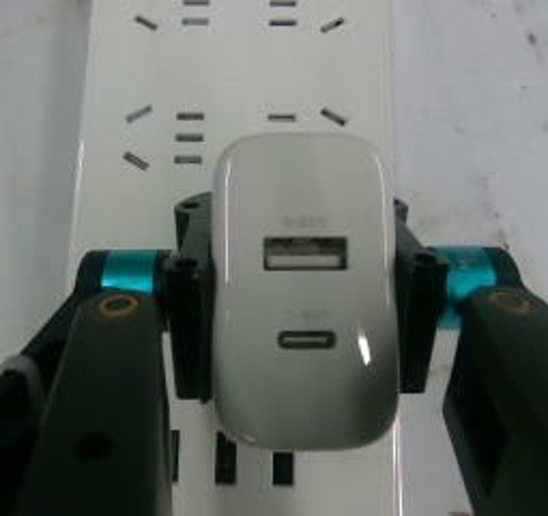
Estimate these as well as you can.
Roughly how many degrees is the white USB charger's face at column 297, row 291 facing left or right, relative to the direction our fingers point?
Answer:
3° left
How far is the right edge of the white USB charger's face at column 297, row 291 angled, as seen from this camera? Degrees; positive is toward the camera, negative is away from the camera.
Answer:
-4
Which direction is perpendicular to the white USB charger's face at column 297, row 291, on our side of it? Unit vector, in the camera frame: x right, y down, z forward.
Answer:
(0.01, -0.16, -0.99)
